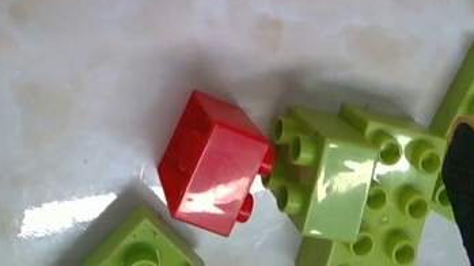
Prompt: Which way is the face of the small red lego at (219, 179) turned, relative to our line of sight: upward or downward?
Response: Downward

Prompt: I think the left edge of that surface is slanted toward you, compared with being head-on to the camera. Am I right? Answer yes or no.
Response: Yes

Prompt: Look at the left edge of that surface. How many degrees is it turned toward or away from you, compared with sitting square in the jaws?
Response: Toward me by 9 degrees

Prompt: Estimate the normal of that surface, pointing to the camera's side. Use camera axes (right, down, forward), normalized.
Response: x=0.26, y=0.36, z=-0.90

